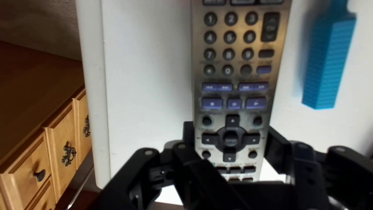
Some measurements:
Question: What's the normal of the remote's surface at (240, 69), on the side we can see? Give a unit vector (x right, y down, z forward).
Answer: x=-0.03, y=0.47, z=-0.88

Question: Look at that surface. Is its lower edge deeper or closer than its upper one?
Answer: deeper

